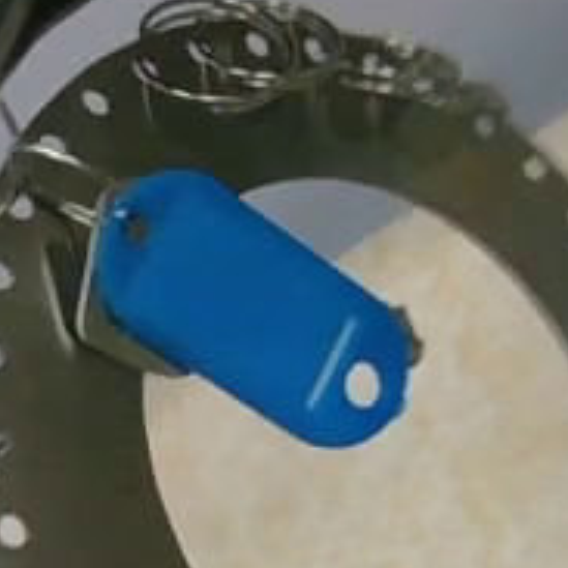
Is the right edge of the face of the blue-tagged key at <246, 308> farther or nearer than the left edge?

farther

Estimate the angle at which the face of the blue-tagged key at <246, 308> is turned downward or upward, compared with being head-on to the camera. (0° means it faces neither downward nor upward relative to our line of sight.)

11 degrees down

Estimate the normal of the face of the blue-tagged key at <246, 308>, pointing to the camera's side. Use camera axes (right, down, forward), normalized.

[0.32, 0.17, -0.93]

